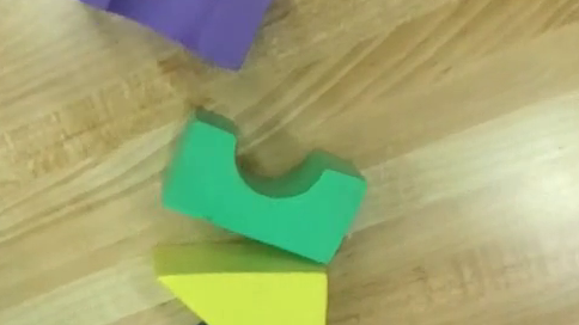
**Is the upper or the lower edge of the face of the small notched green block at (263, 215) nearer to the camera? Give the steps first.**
Normal (right, down, forward): x=0.14, y=0.18, z=-0.97
Result: Upper

